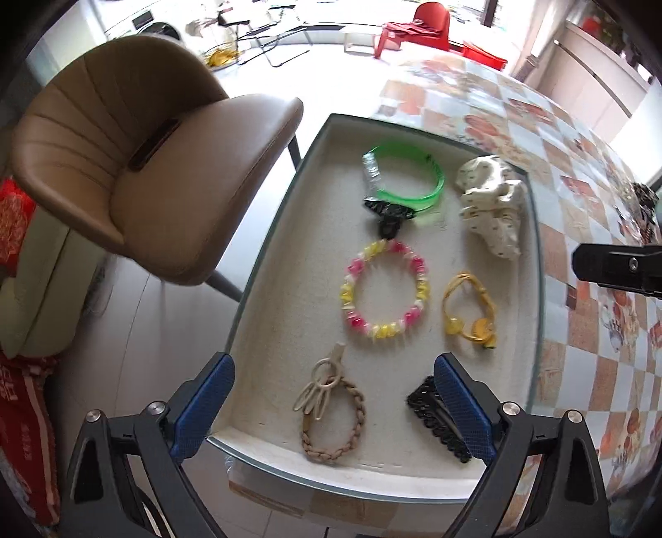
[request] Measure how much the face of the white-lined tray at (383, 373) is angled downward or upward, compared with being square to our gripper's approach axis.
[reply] 33 degrees upward
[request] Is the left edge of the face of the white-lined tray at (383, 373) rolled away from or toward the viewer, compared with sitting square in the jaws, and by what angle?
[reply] 3 degrees away from the viewer
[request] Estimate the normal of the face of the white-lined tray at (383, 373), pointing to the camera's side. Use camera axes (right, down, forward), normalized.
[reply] (-0.05, -0.35, -0.94)
